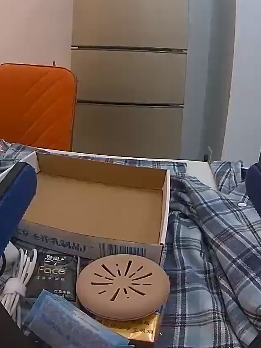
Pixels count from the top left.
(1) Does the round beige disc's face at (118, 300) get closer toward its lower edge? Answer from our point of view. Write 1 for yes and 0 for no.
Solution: 1
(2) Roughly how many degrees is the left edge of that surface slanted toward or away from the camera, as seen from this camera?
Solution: 5° away from the camera
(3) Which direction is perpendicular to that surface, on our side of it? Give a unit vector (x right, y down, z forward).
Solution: (-0.03, -0.91, -0.41)
